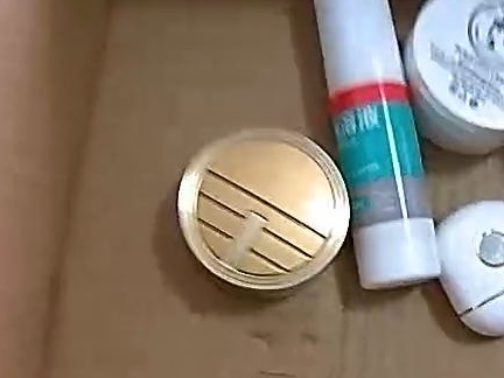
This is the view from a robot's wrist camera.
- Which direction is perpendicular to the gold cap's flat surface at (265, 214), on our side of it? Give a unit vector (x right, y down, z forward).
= [0.03, -0.27, -0.96]
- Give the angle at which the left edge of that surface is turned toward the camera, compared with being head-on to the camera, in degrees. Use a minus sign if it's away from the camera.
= 3
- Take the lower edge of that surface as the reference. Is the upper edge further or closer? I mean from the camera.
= Further
